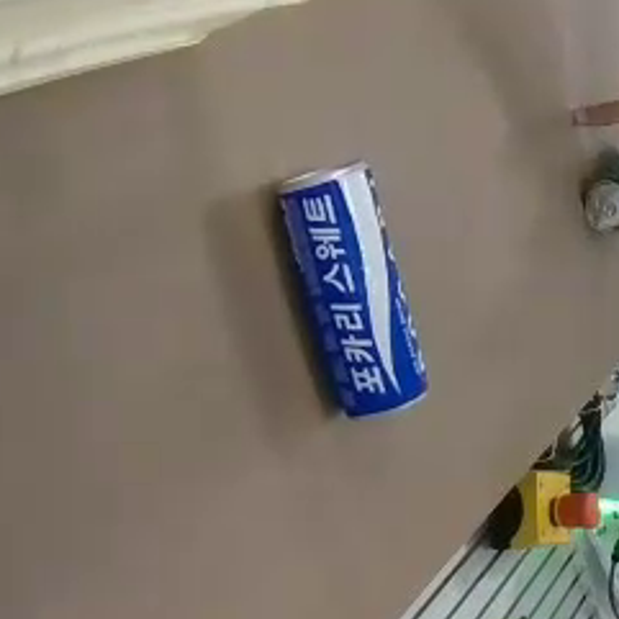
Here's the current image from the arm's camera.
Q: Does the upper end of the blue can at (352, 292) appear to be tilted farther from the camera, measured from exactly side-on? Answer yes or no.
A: No.
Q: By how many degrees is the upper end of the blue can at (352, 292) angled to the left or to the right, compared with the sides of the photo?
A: 16 deg left.
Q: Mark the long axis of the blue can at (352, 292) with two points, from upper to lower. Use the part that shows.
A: (318, 171) and (390, 413)
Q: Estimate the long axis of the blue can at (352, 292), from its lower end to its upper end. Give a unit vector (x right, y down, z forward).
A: x=-0.30, y=-0.93, z=-0.19
